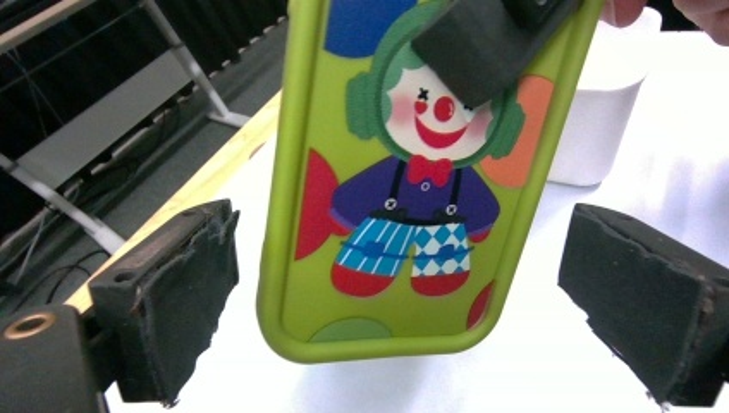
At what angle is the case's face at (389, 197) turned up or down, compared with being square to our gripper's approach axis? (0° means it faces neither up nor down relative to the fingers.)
down by 3 deg
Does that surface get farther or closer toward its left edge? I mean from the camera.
closer
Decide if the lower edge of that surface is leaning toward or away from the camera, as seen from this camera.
away
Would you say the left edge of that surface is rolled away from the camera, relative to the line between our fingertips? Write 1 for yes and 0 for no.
0
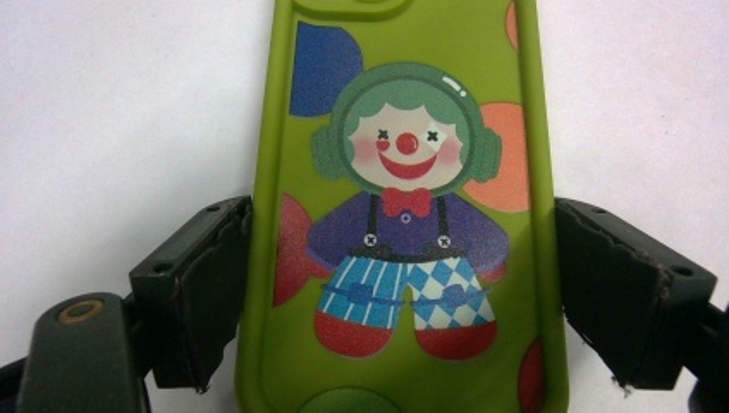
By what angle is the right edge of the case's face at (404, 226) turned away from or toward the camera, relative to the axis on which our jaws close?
0 deg
